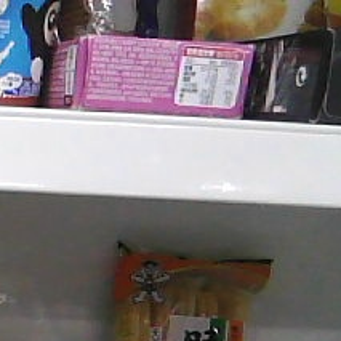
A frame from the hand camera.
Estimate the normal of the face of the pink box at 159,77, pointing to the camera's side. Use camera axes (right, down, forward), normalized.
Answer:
[0.36, 0.11, -0.93]
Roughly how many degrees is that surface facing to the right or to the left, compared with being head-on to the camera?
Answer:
20° right.
